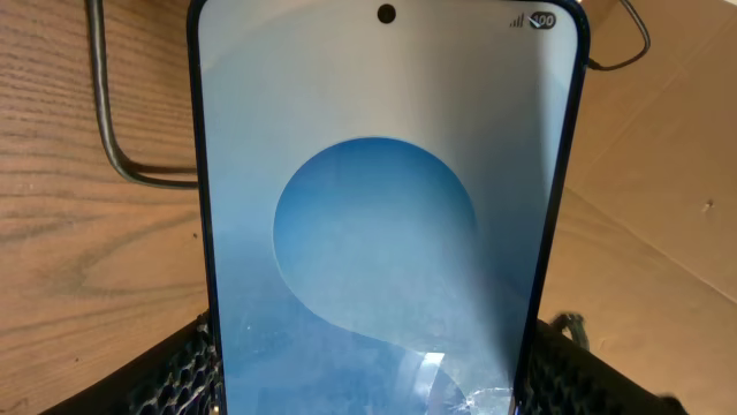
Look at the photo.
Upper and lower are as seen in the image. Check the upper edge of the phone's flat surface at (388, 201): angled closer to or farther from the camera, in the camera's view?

closer to the camera

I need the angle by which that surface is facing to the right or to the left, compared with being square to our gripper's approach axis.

1 degree to the left

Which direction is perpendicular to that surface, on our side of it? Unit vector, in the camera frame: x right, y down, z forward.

[-0.02, 0.28, -0.96]

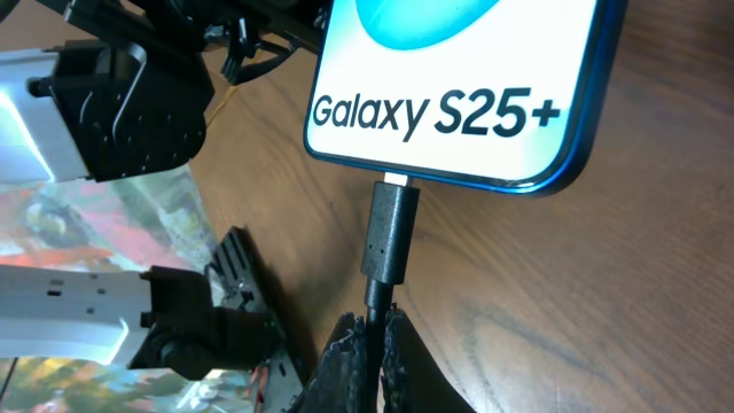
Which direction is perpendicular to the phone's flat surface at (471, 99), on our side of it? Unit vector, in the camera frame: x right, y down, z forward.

[-0.63, -0.13, -0.77]

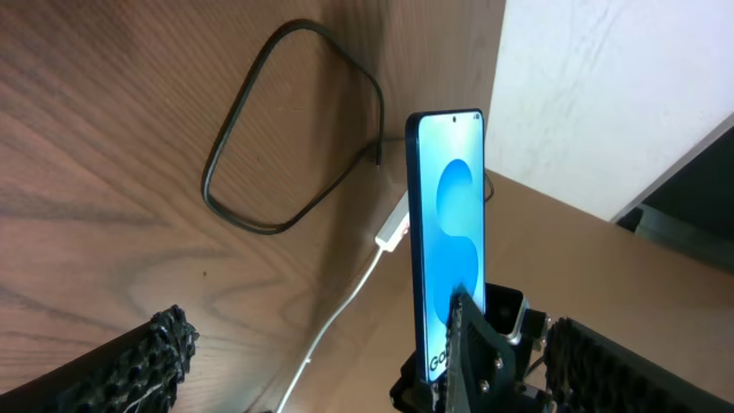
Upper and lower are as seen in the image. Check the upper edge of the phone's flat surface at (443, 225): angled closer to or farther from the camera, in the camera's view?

closer to the camera

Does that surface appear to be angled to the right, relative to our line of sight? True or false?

true

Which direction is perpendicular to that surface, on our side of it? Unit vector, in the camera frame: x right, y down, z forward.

[0.71, 0.11, -0.70]

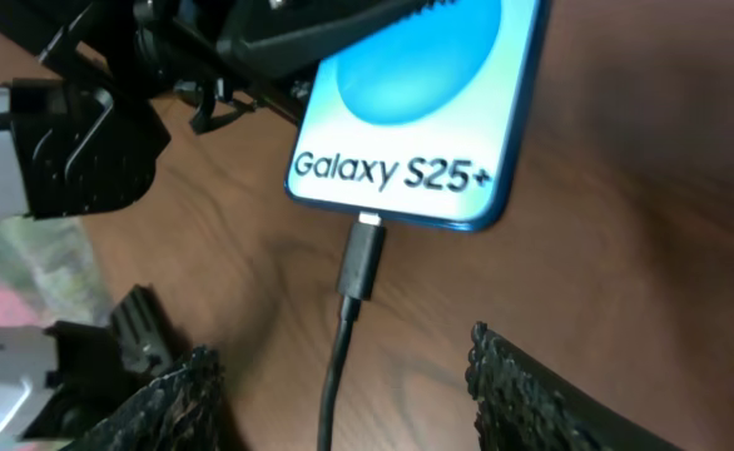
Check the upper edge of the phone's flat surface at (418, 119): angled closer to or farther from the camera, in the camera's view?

farther from the camera

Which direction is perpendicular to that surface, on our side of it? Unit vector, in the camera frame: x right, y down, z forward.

[-0.48, -0.20, -0.85]

